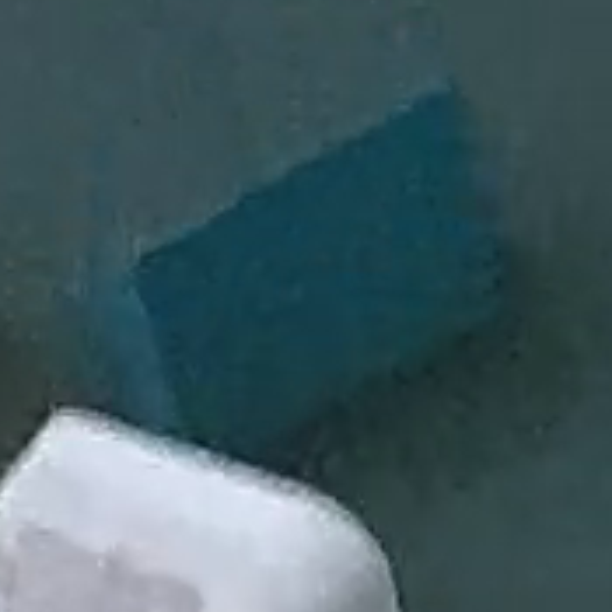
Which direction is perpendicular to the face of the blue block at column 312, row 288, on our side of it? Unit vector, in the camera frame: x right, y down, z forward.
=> [0.51, 0.48, -0.71]
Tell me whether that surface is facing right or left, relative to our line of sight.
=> right
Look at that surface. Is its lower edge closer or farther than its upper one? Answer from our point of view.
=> farther
